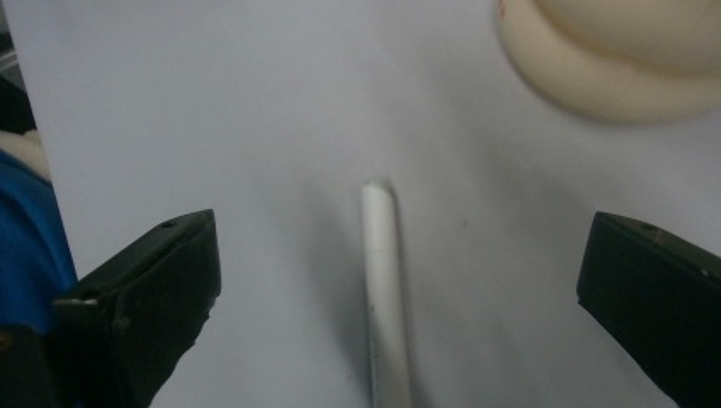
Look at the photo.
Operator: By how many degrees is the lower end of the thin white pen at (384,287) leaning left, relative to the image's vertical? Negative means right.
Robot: -4
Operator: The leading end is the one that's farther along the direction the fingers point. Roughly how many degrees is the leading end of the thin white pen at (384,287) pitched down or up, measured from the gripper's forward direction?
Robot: 57° up
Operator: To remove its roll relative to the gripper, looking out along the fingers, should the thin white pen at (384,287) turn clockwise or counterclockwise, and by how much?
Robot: Turn it 4° clockwise
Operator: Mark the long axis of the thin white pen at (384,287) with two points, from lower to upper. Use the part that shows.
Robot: (393,407) and (376,180)
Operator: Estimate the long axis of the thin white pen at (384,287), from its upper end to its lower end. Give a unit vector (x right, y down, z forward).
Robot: [0.06, 0.96, -0.26]
